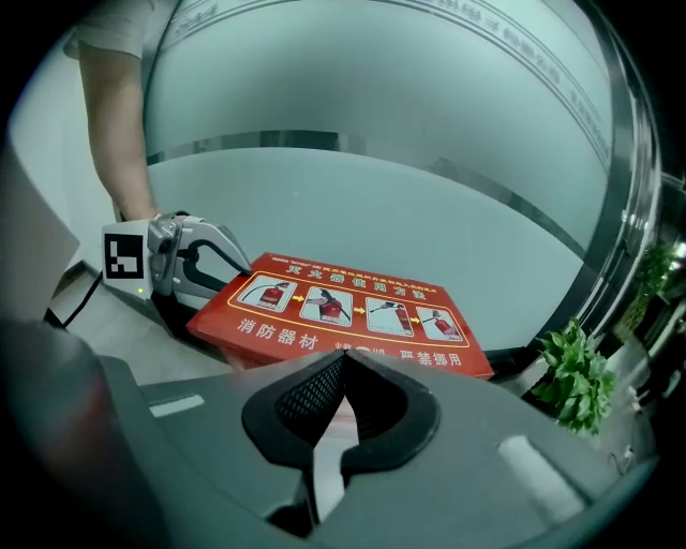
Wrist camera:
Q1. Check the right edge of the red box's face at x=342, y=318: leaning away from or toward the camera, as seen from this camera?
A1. Away.

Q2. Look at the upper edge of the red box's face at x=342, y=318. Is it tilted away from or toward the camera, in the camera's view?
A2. Away.

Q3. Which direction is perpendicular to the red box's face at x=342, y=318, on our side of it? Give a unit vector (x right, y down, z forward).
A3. (0.20, -0.82, -0.53)

